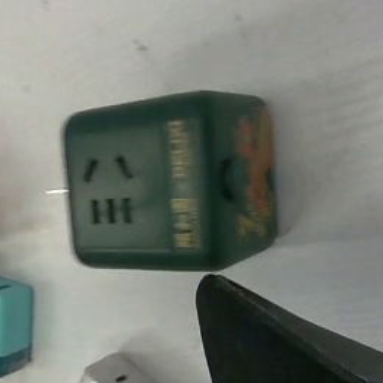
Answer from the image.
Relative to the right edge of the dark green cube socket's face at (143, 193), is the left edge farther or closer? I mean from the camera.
Farther.
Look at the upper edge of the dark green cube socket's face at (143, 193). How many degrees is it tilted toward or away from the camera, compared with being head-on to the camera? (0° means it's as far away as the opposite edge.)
5 degrees toward.
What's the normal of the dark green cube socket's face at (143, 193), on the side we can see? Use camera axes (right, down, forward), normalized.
x=-0.44, y=0.07, z=-0.89
